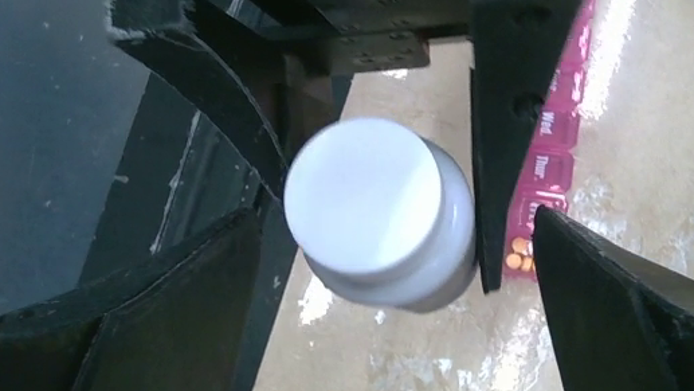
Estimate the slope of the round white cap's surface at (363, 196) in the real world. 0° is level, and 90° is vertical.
13 degrees.

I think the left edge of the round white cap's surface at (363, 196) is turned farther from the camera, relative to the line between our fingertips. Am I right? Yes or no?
Yes.

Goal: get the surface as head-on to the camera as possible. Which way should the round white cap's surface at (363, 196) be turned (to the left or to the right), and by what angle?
Turn it right by 14 degrees.

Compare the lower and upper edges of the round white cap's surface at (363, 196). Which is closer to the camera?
Lower.

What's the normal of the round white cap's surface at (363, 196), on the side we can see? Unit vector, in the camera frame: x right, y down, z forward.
[-0.26, -0.23, -0.94]

